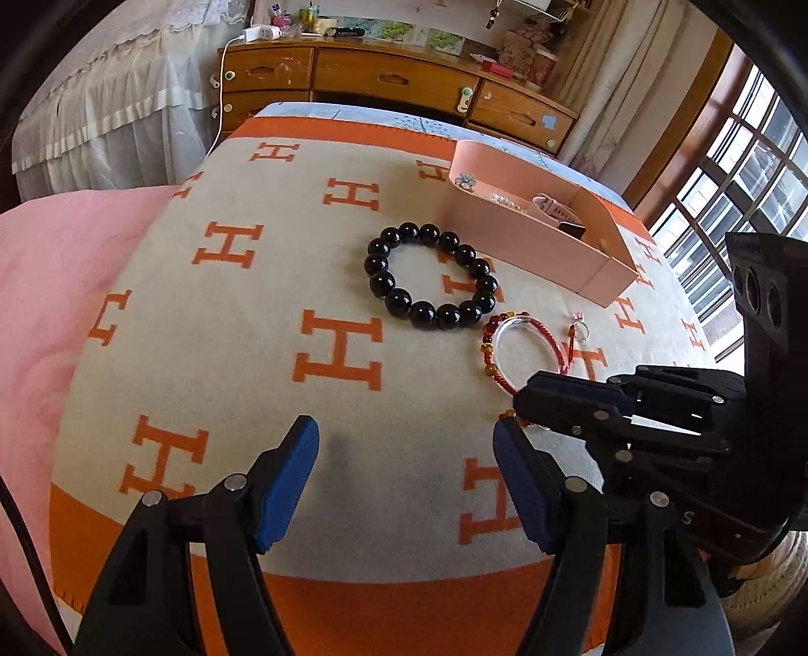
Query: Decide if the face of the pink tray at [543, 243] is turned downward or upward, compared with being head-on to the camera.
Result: down
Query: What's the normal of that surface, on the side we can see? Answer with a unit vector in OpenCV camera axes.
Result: (-0.22, 0.78, -0.59)
